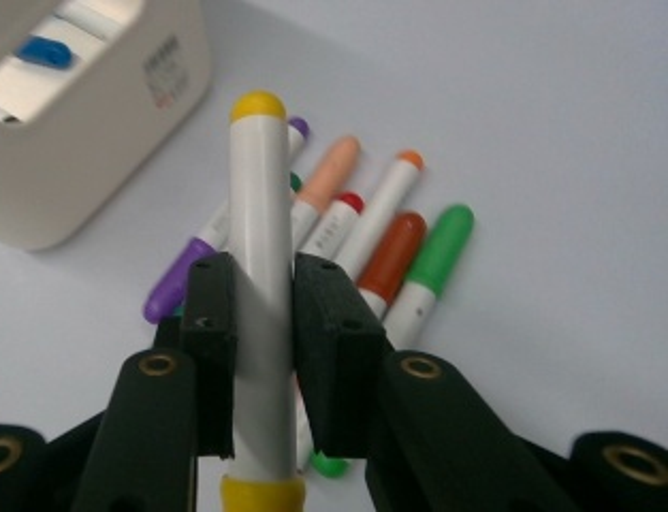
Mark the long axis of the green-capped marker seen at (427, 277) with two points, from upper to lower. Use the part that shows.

(463, 205) and (392, 346)

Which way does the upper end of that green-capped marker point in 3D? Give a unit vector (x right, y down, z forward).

[0.45, -0.81, 0.37]

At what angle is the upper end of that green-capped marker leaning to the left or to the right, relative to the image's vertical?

Right by 27°

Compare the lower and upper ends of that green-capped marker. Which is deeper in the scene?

Upper

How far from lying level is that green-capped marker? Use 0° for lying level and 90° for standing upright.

1°

